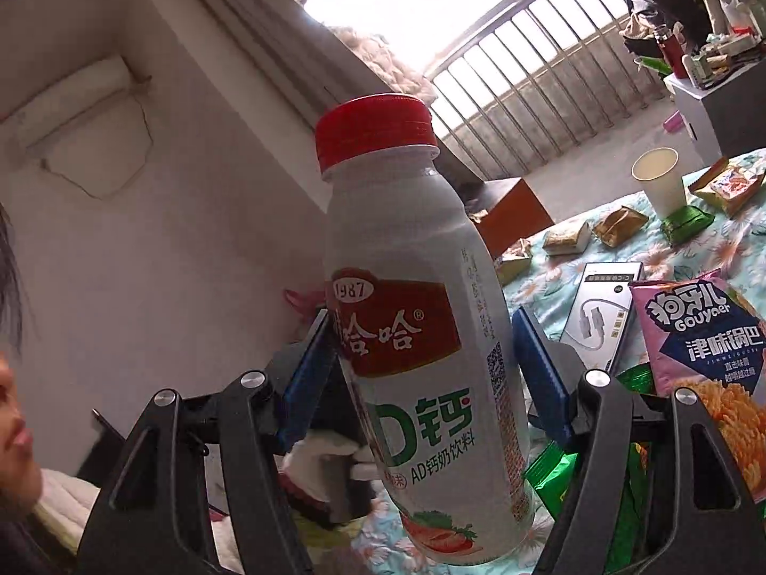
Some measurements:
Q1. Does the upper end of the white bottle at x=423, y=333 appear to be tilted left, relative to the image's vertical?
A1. yes

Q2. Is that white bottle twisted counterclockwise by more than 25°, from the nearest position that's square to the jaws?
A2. no

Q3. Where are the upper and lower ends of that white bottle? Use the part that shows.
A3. x=363, y=97 and x=491, y=560

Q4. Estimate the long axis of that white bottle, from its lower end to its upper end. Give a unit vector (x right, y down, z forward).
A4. x=-0.25, y=-0.97, z=-0.01

